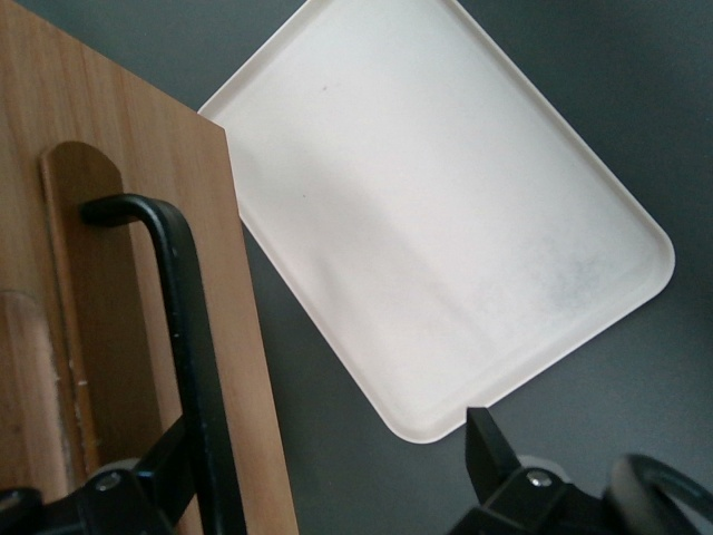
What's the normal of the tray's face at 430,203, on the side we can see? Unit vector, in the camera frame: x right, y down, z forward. [-0.27, 0.01, -0.96]
